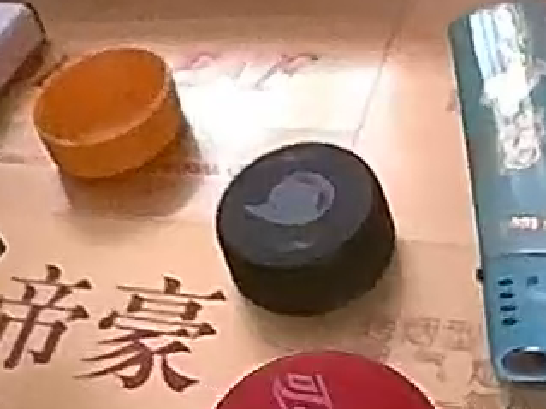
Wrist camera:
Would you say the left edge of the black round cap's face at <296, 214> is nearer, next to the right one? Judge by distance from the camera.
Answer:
No.
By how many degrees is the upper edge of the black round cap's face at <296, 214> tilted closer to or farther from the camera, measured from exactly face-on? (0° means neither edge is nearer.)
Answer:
Farther from the camera by 37 deg.
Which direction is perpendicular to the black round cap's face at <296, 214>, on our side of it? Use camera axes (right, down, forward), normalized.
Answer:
(-0.29, -0.58, -0.76)
